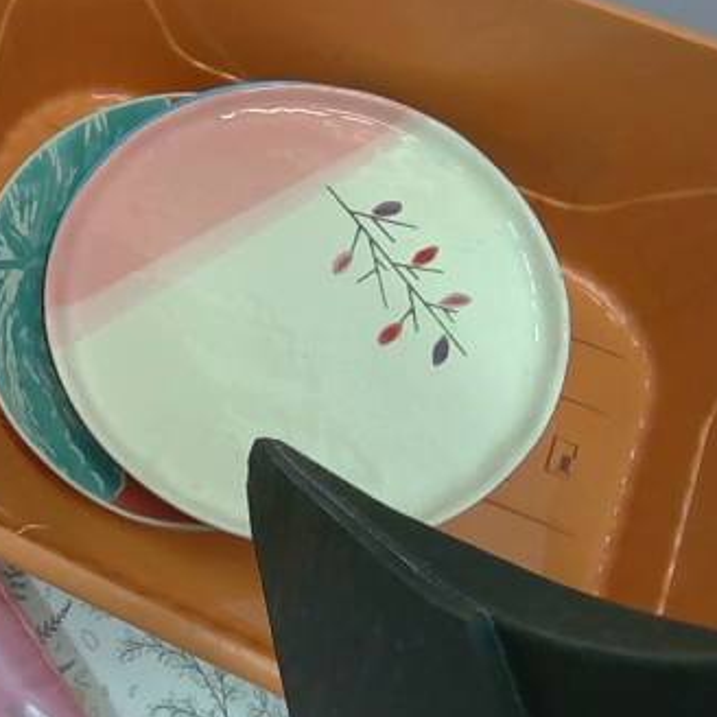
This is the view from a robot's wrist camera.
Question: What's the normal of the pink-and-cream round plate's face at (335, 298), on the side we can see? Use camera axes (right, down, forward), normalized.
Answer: x=0.19, y=-0.33, z=-0.92

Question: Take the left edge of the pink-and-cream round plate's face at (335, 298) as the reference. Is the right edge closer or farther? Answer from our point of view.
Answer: farther

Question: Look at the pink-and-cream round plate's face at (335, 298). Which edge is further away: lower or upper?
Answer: upper

